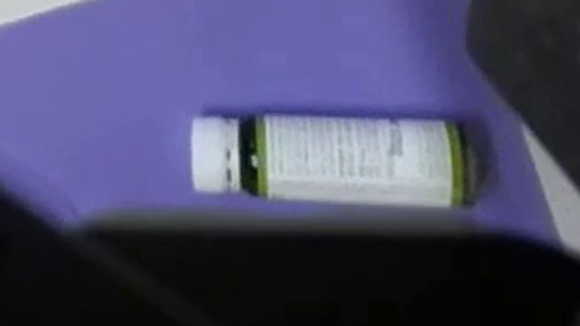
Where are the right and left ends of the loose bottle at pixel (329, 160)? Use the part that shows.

(475, 168) and (191, 152)

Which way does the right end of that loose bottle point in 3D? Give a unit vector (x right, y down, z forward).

(1.00, 0.01, -0.01)

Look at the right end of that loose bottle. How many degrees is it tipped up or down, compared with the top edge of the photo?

down by 3°

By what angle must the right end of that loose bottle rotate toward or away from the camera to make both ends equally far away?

turn it toward the camera by 1°

